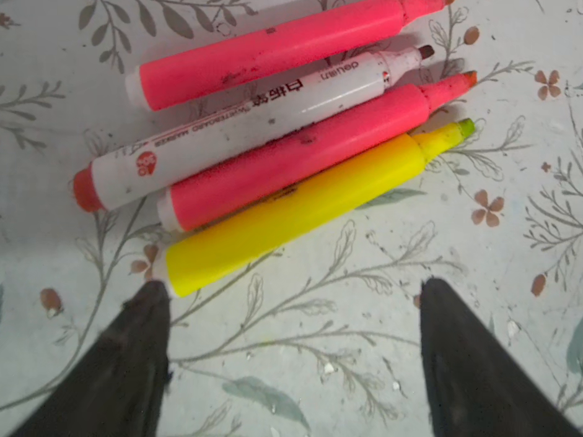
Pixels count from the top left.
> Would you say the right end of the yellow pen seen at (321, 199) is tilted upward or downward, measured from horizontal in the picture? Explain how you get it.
Ends: right (472, 121); left (157, 282)
Result: up
